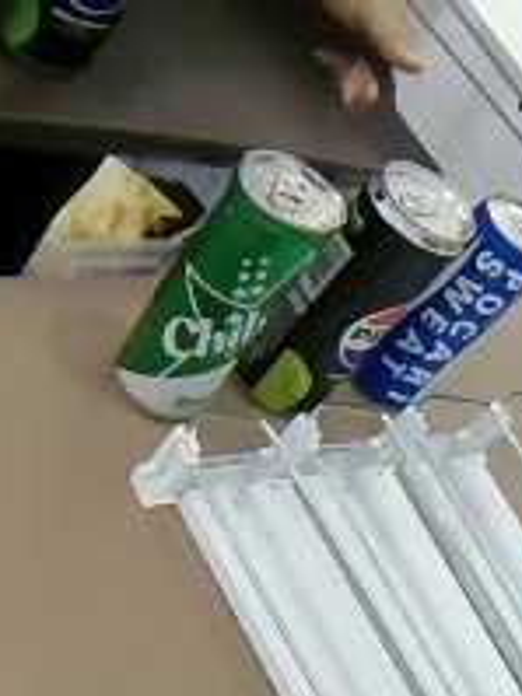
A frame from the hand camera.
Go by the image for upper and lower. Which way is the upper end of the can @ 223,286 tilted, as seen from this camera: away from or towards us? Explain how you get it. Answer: Ends: upper 309,167; lower 143,408
Axis, lower to upper (right, down, forward): x=0.47, y=-0.66, z=-0.58
Result: Towards
